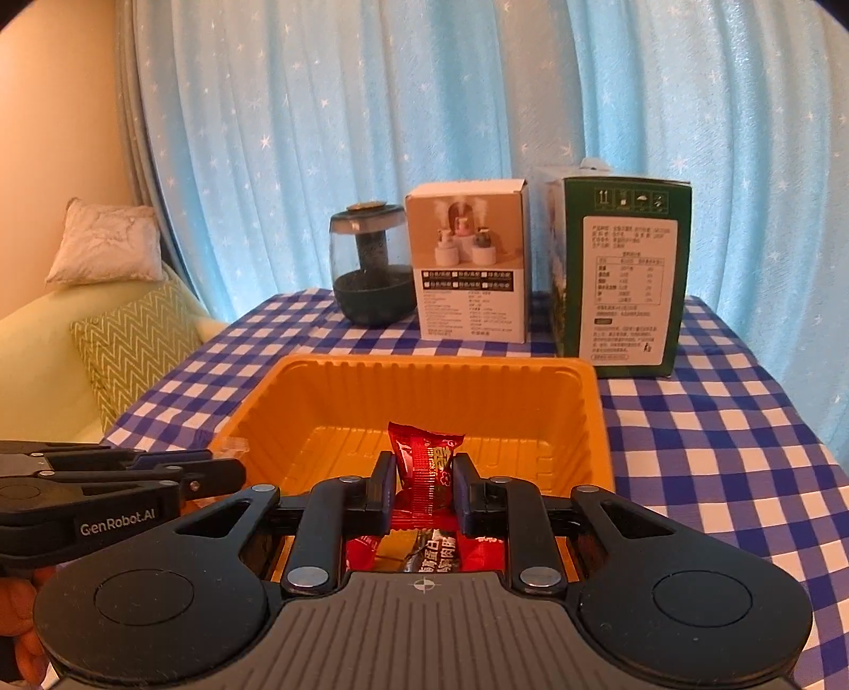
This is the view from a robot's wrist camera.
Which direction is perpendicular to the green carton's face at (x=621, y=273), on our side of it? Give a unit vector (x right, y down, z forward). [-0.18, 0.46, -0.87]
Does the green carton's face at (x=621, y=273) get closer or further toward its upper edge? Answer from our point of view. closer
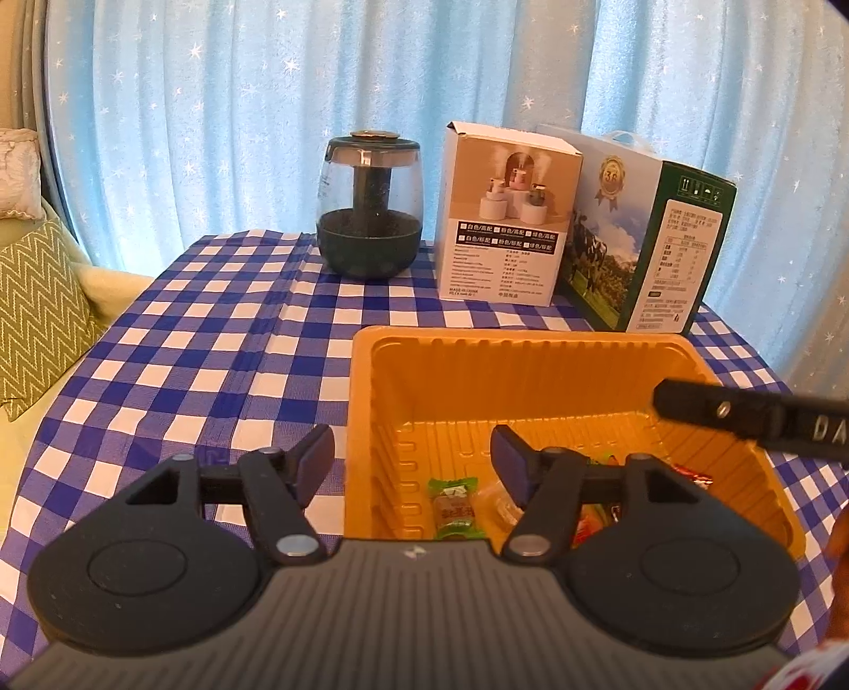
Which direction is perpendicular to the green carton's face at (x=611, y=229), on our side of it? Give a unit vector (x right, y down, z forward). [-0.98, 0.05, -0.20]
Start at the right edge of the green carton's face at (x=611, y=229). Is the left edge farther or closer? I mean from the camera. farther
